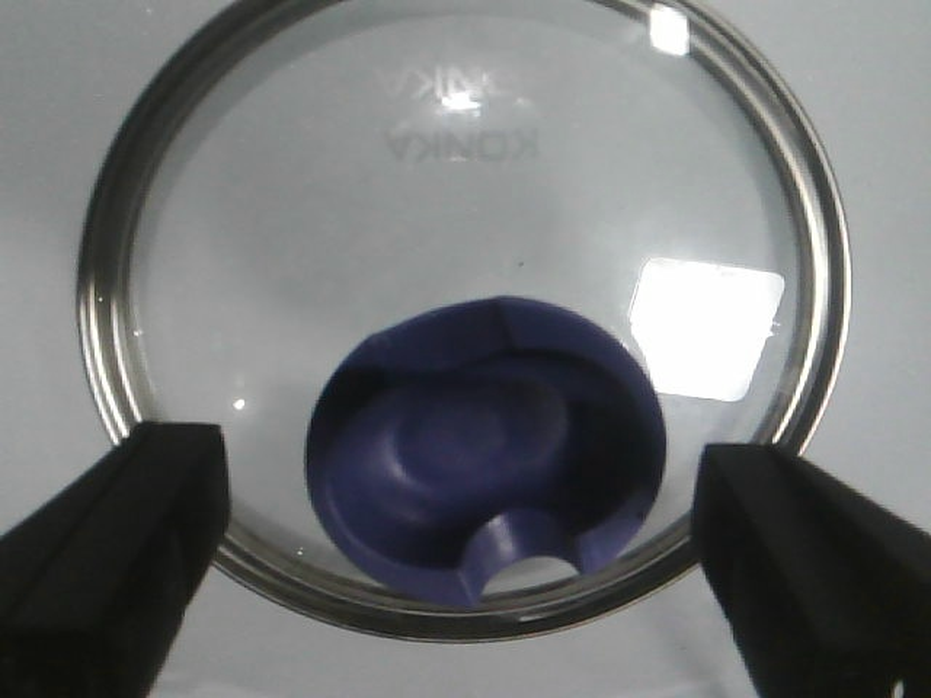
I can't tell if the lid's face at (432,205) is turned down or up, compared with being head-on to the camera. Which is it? Down
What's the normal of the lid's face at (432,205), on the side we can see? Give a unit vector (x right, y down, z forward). [0.03, 0.39, -0.92]
